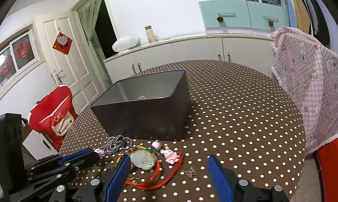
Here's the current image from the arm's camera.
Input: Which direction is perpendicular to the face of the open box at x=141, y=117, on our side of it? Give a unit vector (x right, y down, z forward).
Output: x=-0.25, y=0.53, z=-0.81
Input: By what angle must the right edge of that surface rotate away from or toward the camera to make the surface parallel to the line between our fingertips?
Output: Turn it away from the camera by 15 deg
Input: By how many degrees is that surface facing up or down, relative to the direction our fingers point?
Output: Down by 28 deg
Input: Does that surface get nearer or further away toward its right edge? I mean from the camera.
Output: Nearer
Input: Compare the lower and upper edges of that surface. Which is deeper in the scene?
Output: The lower edge
